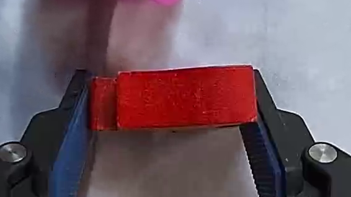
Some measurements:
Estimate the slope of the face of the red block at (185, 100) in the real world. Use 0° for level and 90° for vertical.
2°
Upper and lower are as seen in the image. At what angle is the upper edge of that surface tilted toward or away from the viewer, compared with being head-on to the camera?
Away by 6°
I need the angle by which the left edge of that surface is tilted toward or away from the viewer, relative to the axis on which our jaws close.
Away by 3°
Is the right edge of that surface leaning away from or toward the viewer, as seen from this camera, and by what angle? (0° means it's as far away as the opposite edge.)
0°
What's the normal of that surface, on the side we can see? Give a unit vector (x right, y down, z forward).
x=-0.03, y=-0.11, z=-0.99
